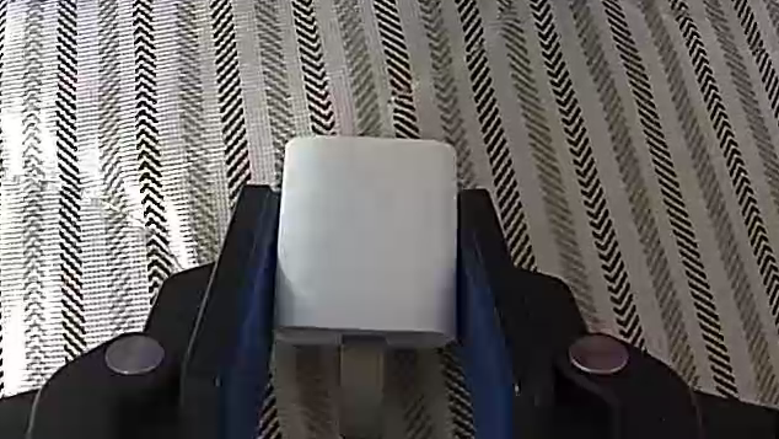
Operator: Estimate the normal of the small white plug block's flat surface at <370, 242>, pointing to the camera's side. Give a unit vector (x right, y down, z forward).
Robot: x=0.07, y=-0.10, z=-0.99
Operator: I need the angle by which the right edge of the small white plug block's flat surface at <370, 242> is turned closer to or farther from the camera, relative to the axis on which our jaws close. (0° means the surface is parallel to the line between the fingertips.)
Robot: 1 degree farther
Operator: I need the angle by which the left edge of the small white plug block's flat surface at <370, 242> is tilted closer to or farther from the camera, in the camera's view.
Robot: 3 degrees closer
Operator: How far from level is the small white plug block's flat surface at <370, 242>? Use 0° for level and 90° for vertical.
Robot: 10 degrees
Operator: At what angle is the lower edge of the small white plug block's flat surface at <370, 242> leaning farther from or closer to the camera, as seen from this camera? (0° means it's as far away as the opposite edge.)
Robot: 4 degrees closer
